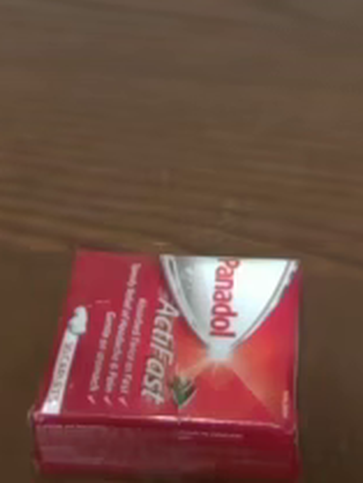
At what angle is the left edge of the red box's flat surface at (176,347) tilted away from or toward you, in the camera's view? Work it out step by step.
Normal (right, down, forward): (-0.03, -0.66, -0.75)
Result: 3 degrees away

